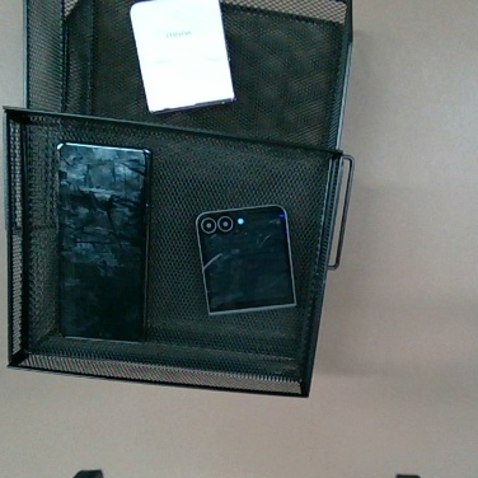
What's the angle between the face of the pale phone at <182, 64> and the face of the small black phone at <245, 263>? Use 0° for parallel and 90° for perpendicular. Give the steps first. Normal (right, down, forward): [0.04, 0.41, -0.91]
Other normal: [-0.08, 0.08, -0.99]
Result: 20 deg
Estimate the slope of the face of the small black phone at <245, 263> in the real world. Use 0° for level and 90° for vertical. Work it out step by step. Normal (right, down, forward): [-0.08, 0.08, -0.99]
Up: [-0.06, 0.10, -0.99]
Result: 1 deg
